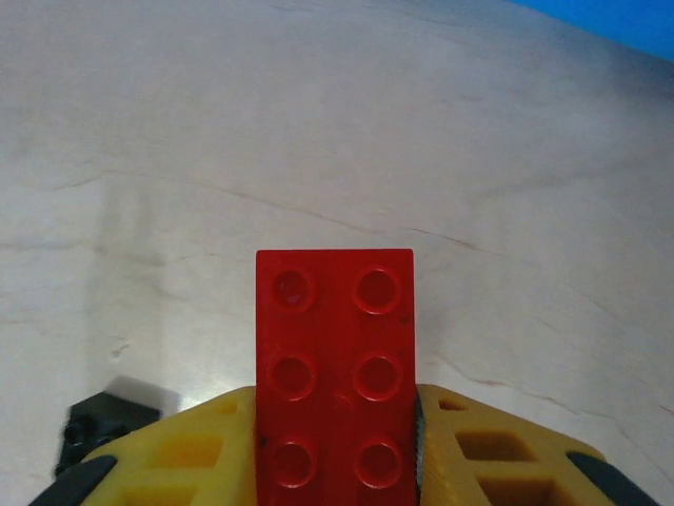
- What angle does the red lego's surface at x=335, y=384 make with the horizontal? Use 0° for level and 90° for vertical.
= 8°.
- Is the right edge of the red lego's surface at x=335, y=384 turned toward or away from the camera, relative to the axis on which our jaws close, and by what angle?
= 1° toward.
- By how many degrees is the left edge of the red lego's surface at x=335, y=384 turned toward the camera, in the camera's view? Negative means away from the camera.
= -1
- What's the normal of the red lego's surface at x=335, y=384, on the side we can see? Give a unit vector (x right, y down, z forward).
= x=-0.02, y=-0.08, z=-1.00
